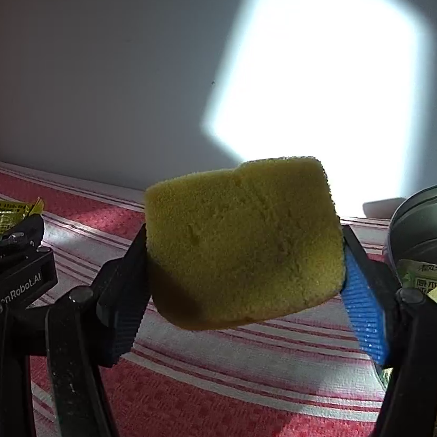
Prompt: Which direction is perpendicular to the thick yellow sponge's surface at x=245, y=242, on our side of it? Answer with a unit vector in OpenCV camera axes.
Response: [-0.08, -0.12, -0.99]

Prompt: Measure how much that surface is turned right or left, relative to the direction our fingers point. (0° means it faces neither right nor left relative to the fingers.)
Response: left by 1 degree

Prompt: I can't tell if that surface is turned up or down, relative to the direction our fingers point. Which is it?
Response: up

